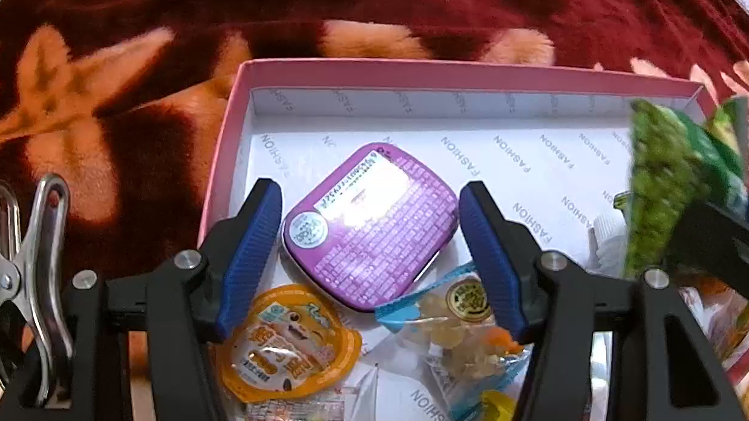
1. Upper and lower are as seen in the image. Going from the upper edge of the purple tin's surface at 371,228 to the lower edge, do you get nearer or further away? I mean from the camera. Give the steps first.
Normal (right, down, forward): (0.10, -0.37, -0.92)
Result: nearer
